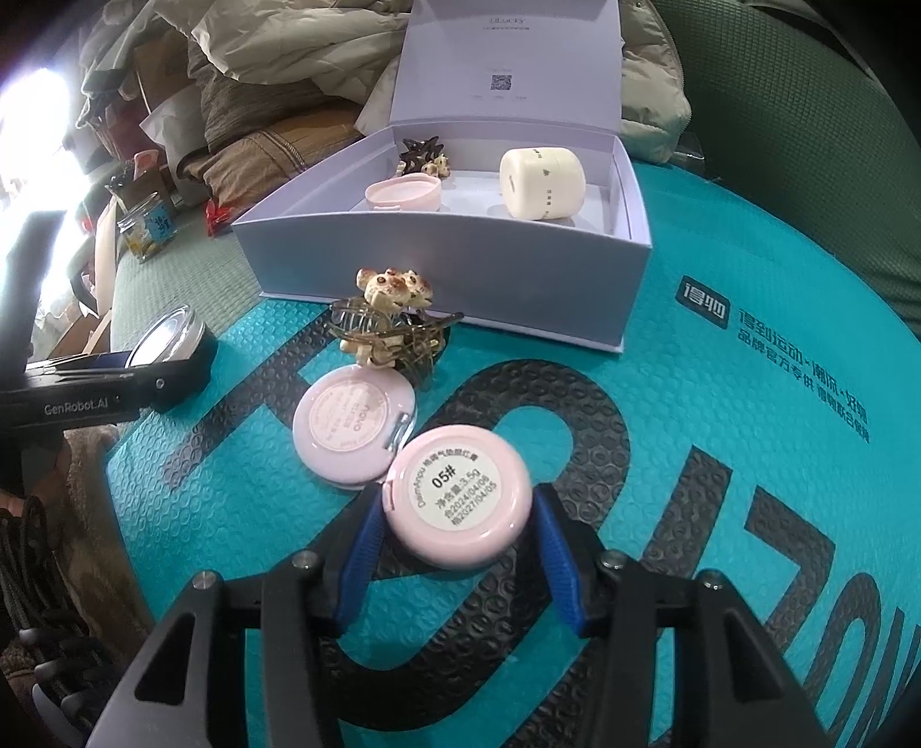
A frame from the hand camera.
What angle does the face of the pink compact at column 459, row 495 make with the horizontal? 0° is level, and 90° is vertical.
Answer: 2°
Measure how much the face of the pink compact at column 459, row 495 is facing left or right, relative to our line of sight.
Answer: 4° left
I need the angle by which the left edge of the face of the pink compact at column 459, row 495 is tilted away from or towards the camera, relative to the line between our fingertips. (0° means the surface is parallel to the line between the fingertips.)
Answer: 4° away from the camera
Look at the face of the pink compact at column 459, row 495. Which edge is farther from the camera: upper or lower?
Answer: the upper edge
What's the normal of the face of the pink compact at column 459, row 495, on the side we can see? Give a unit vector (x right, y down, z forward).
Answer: (-0.06, -0.63, -0.78)
